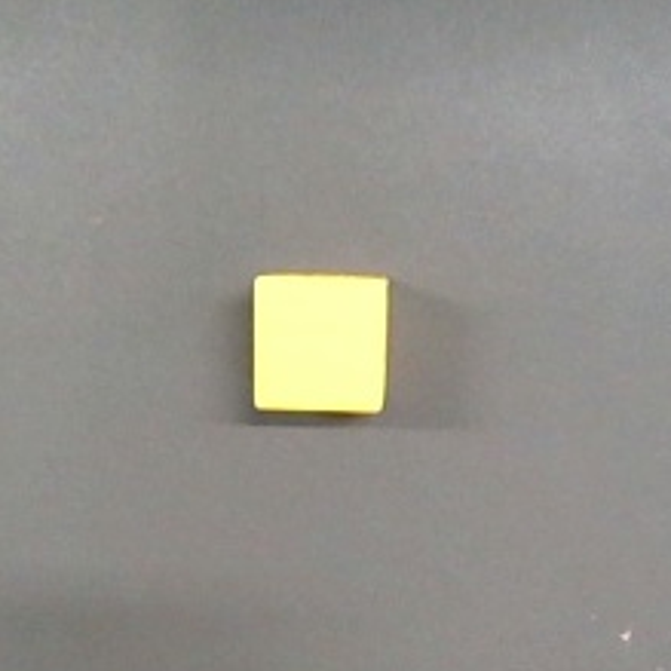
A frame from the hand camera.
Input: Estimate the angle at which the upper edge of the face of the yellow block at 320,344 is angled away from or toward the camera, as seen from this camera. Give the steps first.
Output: Normal (right, down, forward): [-0.02, 0.07, -1.00]
Result: toward by 4 deg
